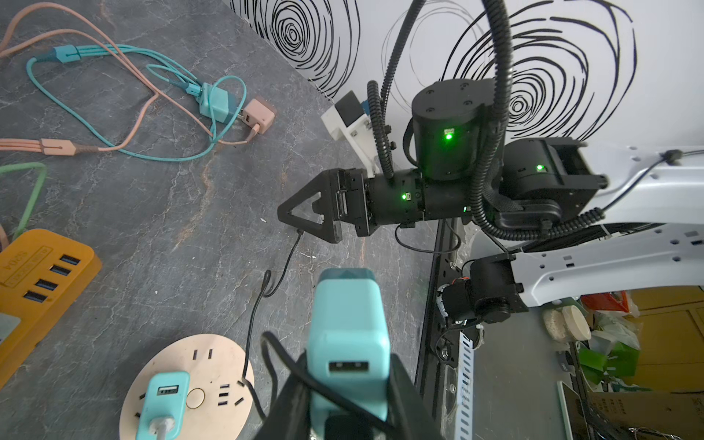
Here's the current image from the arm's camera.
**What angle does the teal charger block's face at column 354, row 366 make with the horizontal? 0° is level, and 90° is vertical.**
47°.

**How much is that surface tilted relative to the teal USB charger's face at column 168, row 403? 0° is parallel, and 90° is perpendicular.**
49°.

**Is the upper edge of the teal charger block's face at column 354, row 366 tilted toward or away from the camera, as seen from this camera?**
Toward the camera.

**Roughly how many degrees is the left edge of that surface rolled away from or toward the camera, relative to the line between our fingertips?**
1° toward the camera.

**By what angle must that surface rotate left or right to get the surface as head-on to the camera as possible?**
Turn it 4° left.

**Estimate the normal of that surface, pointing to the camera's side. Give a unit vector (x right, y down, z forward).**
[0.04, 0.13, -0.99]

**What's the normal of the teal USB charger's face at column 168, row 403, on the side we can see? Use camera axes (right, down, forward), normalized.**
[0.54, -0.47, -0.70]

